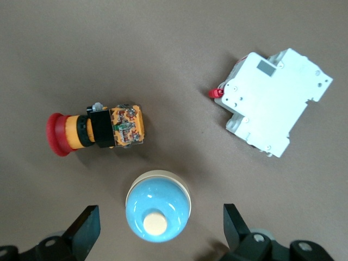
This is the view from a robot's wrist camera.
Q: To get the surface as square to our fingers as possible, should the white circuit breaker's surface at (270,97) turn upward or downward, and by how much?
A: turn it 2 deg upward
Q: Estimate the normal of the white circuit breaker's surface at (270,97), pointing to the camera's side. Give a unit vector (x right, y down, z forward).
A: x=-0.02, y=0.14, z=-0.99
